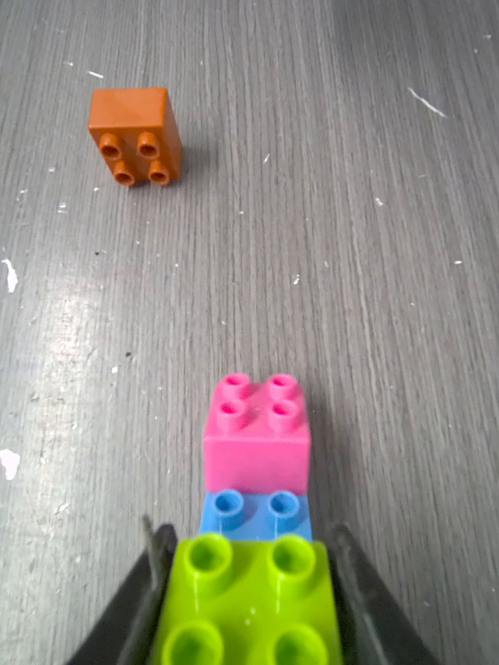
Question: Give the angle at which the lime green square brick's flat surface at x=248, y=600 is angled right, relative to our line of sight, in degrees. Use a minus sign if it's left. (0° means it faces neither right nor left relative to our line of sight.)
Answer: -2

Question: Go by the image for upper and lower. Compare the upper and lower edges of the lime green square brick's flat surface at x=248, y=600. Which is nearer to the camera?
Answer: The lower edge.

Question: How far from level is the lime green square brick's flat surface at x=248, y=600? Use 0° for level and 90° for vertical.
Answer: 41 degrees.

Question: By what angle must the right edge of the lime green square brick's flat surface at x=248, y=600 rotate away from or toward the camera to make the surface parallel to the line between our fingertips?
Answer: 0 degrees.

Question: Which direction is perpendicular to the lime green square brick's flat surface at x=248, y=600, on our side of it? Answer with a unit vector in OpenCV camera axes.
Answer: [-0.02, -0.86, -0.51]

